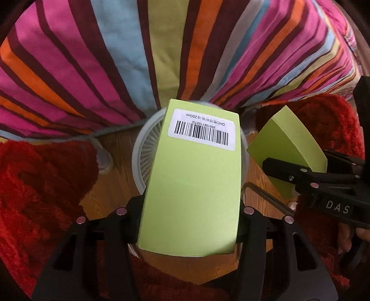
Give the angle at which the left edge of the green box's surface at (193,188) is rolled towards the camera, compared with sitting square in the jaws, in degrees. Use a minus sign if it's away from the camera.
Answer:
5
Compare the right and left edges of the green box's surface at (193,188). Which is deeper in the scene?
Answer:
Right.
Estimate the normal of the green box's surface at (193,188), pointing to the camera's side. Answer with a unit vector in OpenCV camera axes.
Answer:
[0.09, -0.30, -0.95]
